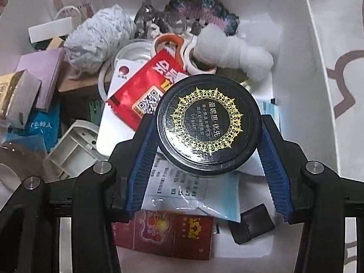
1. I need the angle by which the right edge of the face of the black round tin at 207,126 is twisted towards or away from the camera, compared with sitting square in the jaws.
2 degrees away
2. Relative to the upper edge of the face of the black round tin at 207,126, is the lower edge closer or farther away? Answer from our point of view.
closer
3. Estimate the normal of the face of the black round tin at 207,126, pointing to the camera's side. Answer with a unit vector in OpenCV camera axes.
(-0.06, -0.23, -0.97)
